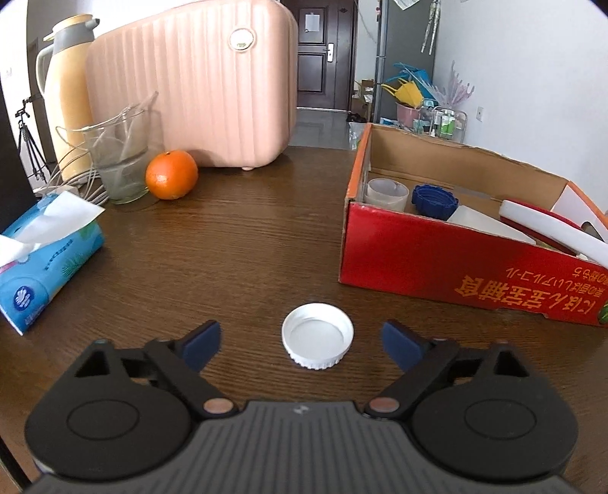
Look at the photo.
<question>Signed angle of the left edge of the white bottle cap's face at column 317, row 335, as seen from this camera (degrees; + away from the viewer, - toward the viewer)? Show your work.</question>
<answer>Normal (right, down, forward): x=0.00, y=-0.70, z=-0.71
Result: -2</answer>
